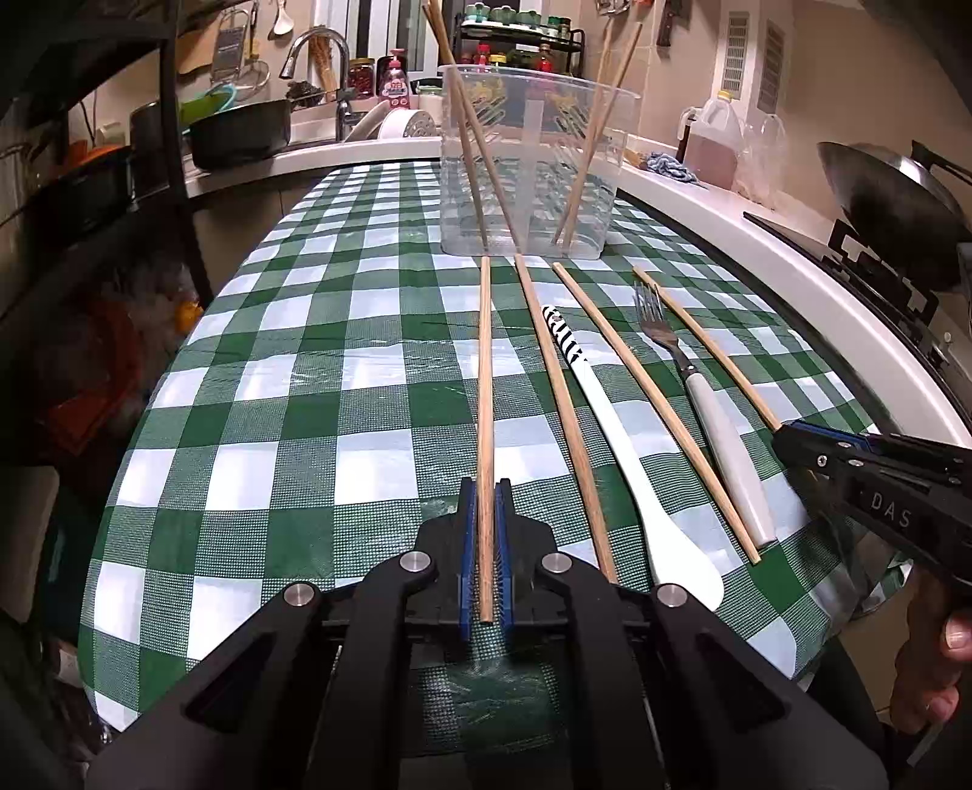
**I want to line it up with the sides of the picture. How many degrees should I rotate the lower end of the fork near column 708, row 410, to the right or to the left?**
turn it left by 28°

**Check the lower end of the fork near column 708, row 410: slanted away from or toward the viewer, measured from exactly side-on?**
toward

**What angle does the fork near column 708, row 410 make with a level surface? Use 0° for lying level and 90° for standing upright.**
3°

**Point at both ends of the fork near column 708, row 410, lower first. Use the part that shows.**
column 769, row 543 and column 630, row 286

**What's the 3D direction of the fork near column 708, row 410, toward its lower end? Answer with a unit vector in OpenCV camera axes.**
x=-0.01, y=0.66, z=-0.75

